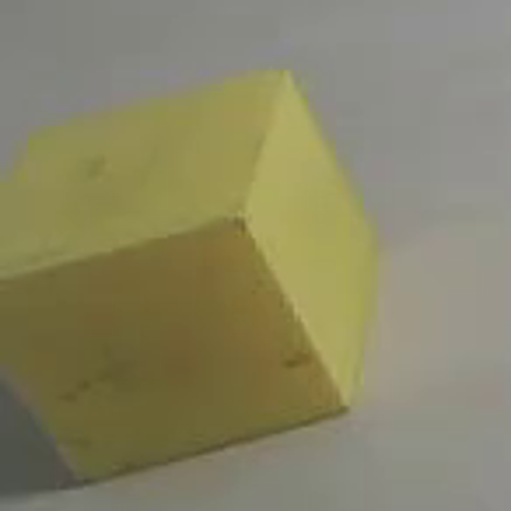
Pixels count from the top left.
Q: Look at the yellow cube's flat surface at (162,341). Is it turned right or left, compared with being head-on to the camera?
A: Left.
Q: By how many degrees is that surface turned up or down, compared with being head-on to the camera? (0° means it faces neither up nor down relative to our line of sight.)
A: Down by 41°.
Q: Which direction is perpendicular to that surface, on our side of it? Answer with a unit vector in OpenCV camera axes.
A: [-0.15, 0.62, -0.77]
